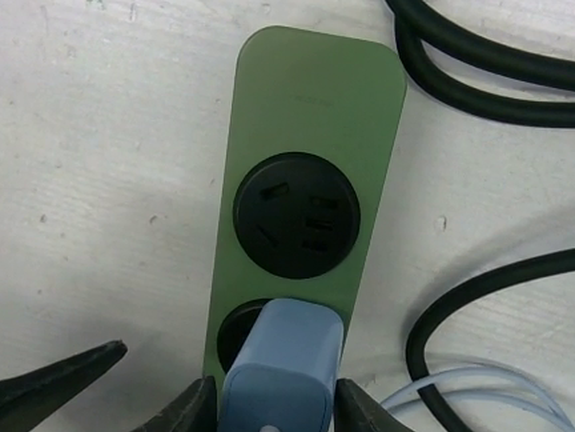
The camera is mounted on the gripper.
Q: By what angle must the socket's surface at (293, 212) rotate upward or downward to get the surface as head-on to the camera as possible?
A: Turn it up by 12°.
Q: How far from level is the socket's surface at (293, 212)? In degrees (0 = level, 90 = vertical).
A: 1°.
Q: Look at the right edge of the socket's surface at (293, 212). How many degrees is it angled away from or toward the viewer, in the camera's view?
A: Toward by 7°.
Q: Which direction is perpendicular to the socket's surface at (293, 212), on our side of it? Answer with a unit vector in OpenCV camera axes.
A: x=-0.13, y=0.22, z=-0.97
